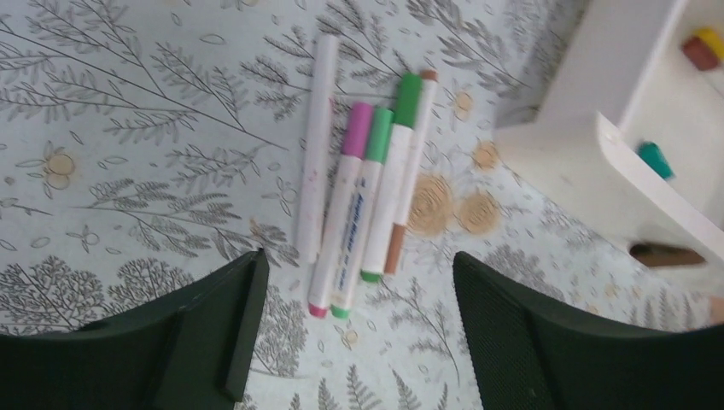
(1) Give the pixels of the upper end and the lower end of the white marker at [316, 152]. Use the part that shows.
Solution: [325, 34] and [308, 262]
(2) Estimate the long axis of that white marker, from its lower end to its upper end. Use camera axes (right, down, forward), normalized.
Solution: [0.08, -1.00, -0.03]
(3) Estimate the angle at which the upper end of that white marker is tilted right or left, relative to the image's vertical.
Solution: 4° right
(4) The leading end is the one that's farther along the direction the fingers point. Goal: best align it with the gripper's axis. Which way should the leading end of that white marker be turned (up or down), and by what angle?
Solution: turn it 42° down
